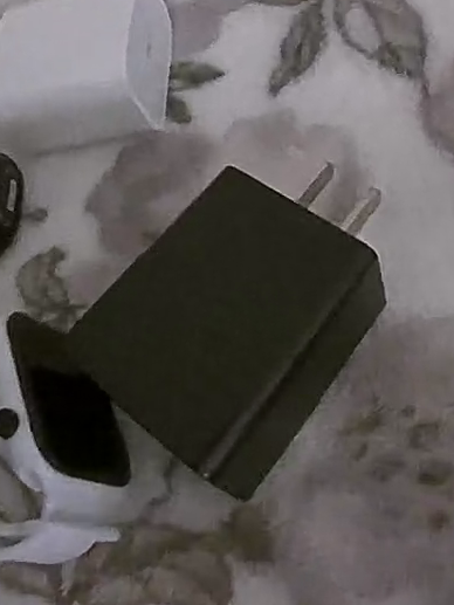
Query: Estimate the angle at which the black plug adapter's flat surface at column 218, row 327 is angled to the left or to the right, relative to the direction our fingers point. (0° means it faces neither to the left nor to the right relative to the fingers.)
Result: 13 deg left
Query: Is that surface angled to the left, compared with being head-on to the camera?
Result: yes
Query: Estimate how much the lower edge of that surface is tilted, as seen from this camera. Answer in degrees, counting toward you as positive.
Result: 23
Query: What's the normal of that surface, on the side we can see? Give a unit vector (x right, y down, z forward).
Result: x=-0.21, y=-0.42, z=-0.88
